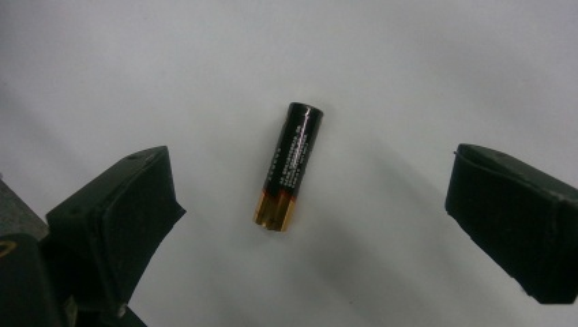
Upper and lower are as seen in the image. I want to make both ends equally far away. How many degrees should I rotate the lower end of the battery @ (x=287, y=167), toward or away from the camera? turn it 4 degrees toward the camera
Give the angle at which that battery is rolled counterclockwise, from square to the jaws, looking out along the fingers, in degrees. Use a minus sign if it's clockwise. -18
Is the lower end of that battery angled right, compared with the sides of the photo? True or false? false
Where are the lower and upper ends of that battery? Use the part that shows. (x=267, y=229) and (x=308, y=105)
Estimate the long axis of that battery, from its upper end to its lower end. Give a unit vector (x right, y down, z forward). x=-0.31, y=0.95, z=0.05
